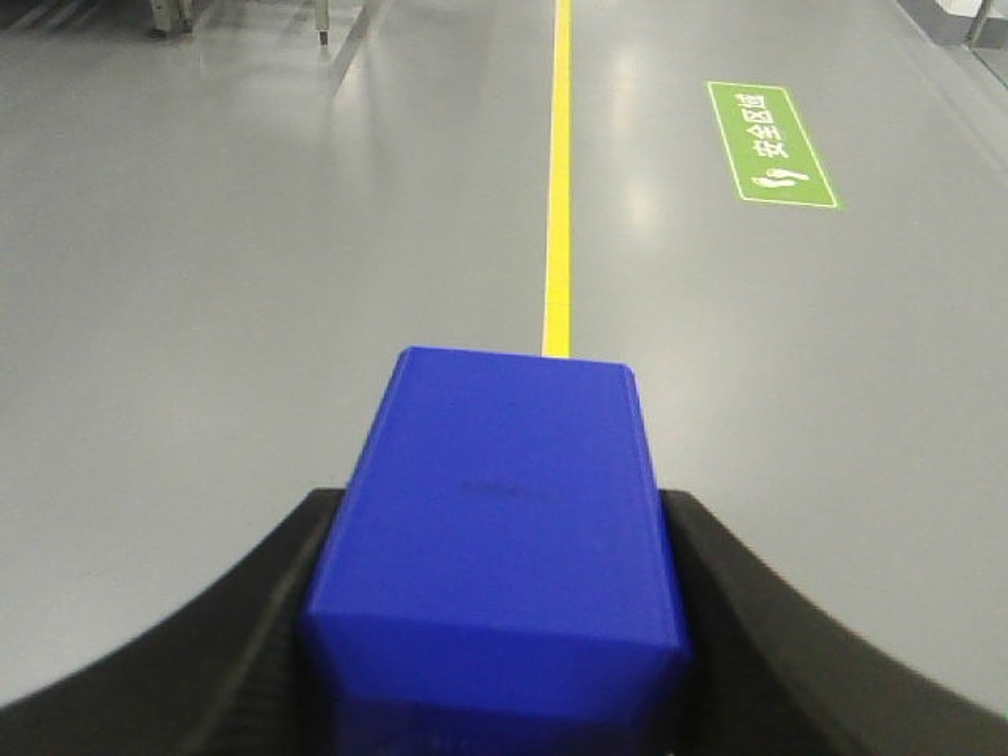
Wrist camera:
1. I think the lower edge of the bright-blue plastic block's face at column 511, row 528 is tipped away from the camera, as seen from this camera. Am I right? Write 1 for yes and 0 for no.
0
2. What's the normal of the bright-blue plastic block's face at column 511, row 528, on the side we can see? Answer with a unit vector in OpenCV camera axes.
x=0.07, y=-0.89, z=-0.46
